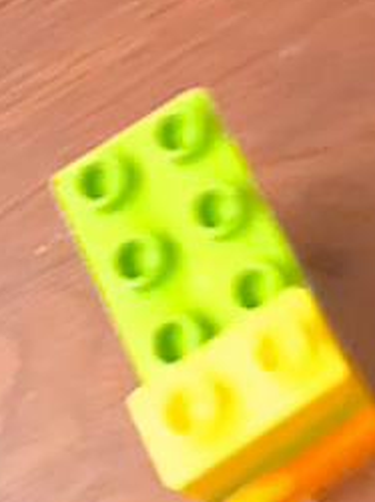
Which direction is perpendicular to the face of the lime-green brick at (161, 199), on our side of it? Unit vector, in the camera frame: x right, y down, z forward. x=-0.36, y=-0.26, z=-0.89
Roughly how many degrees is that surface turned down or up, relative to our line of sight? Up by 19°.
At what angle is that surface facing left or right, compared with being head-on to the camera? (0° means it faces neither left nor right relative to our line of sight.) Left by 23°.
